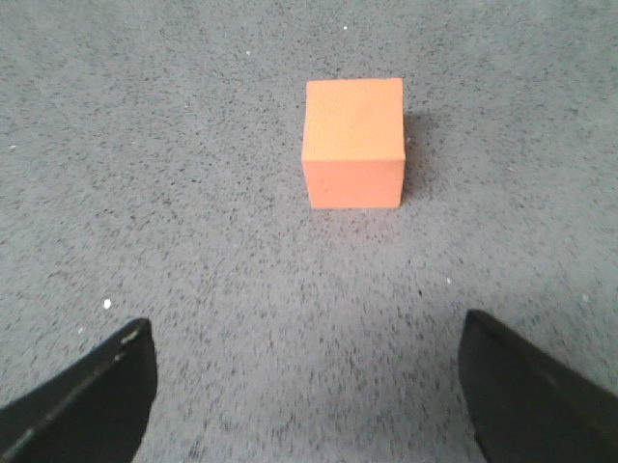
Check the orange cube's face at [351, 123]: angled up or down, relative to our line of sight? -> up
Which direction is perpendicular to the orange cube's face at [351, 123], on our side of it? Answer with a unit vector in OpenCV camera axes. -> [-0.10, -0.43, -0.90]
